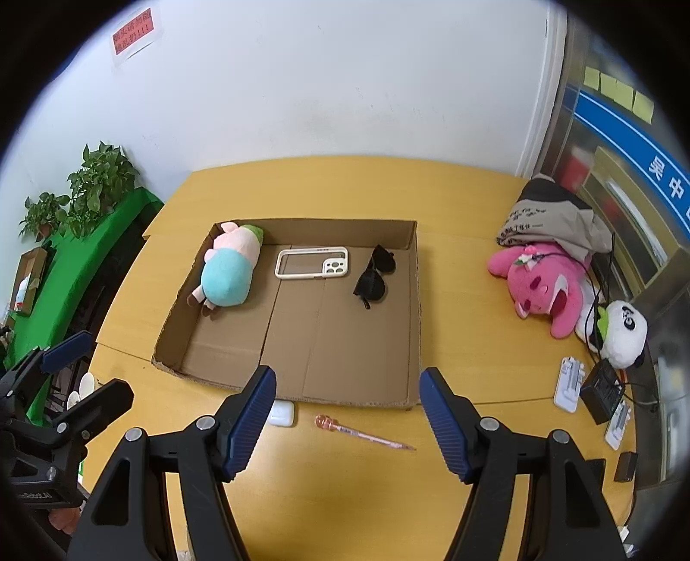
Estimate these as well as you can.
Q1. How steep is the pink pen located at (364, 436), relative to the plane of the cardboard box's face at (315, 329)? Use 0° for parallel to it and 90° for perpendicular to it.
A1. 1°

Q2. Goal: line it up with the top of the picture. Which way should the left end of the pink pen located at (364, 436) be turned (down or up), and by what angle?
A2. turn it down by 17°

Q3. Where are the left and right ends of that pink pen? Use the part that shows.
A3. (315, 419) and (414, 449)

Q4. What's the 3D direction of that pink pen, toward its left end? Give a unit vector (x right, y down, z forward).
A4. [-0.94, -0.23, 0.25]

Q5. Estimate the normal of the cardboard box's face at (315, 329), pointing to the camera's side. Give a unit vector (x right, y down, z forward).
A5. [-0.05, -0.60, -0.80]

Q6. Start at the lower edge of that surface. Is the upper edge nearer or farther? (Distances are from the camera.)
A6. farther

